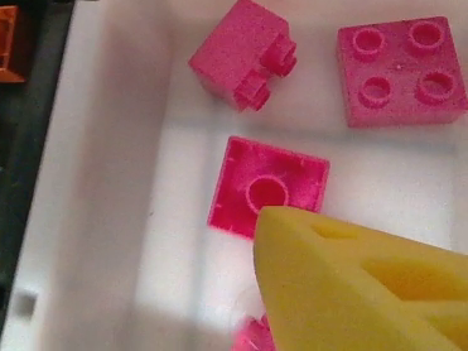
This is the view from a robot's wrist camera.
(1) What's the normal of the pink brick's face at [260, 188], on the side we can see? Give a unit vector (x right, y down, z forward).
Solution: [-0.04, -0.03, -1.00]
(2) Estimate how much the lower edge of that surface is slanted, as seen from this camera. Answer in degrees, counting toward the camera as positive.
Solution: 1
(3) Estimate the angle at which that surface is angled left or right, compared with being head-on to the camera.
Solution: 0 degrees
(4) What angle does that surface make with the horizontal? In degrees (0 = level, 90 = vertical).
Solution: 7 degrees
